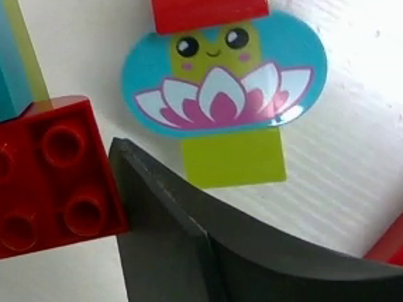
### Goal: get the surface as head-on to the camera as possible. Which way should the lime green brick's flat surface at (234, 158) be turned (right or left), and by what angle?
Turn it 4° left.

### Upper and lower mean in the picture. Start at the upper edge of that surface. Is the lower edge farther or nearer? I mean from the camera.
Farther.

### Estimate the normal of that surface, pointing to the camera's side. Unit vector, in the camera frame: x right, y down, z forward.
[0.01, 0.27, -0.96]

